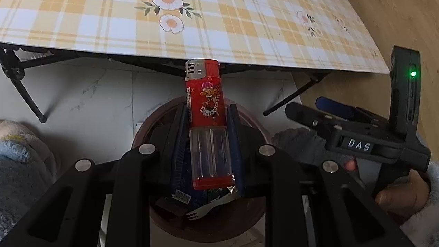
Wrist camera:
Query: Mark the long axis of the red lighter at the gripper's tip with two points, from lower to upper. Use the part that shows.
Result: 214,188 and 200,58
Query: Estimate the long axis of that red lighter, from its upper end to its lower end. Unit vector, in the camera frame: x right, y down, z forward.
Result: x=0.12, y=0.96, z=-0.26
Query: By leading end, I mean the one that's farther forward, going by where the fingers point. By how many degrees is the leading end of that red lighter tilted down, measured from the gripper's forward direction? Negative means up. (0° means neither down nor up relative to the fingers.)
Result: -41
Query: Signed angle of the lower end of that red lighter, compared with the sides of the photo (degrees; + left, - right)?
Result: -6
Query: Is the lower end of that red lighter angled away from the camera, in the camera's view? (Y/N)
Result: N
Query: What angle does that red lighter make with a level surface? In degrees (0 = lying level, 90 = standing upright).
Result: 0 deg
